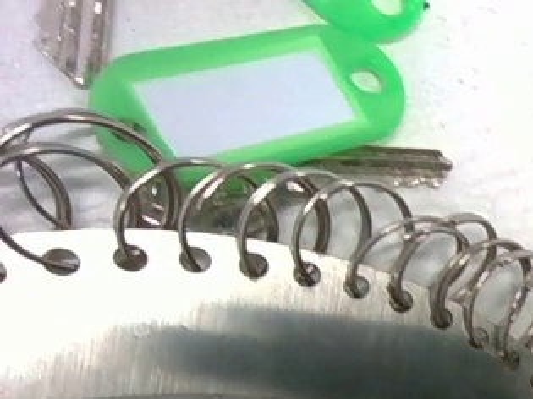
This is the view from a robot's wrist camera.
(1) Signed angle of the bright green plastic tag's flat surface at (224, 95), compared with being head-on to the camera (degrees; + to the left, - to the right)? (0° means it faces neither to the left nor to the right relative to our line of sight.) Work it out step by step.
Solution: Normal (right, down, forward): [0.14, -0.18, -0.97]
Result: -7
